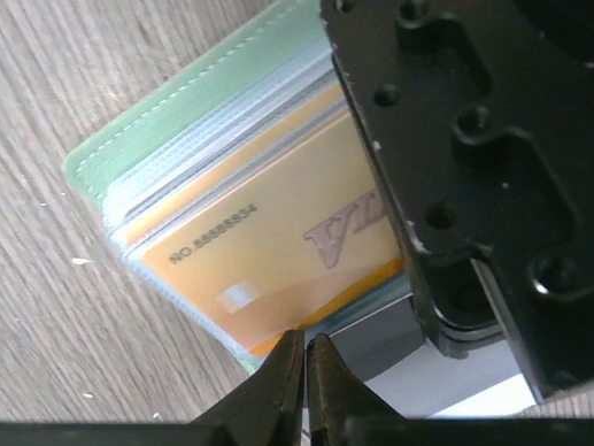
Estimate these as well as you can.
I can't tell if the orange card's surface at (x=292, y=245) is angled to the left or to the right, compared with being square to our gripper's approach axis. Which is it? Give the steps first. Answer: Normal (right, down, forward): (0.12, 0.41, -0.91)
Fingers: (0.02, -0.69, 0.73)
Result: right
